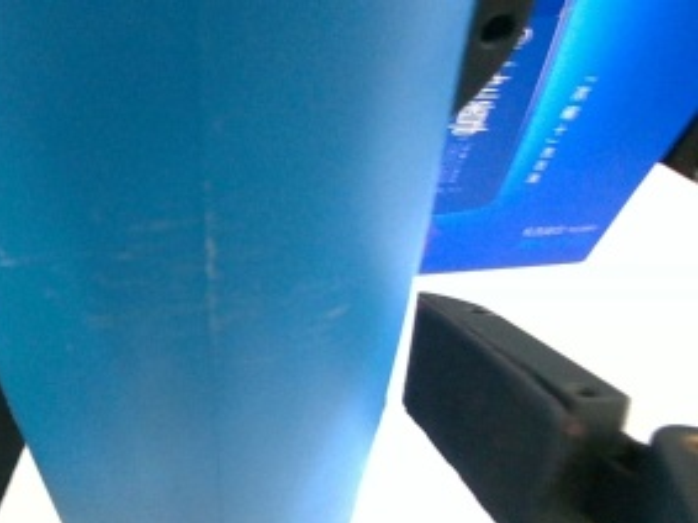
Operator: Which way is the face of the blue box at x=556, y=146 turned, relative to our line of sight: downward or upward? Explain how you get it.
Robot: Normal (right, down, forward): [0.37, 0.63, -0.68]
Result: Down
